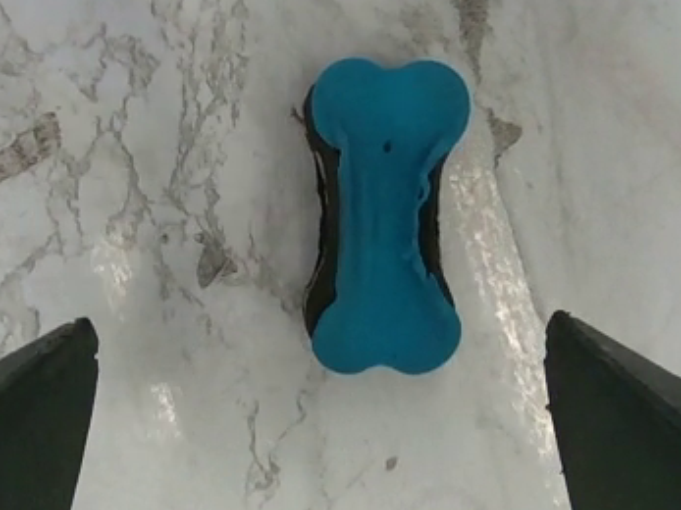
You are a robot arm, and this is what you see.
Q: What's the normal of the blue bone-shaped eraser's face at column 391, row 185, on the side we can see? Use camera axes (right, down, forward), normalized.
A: [0.09, 0.08, -0.99]
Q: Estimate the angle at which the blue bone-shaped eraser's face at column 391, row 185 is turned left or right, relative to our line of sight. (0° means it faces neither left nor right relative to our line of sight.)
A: 9 deg right.
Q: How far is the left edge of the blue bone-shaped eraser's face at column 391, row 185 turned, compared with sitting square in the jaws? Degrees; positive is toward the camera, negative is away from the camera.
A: 5
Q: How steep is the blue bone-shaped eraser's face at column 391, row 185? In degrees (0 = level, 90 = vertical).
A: 4 deg.
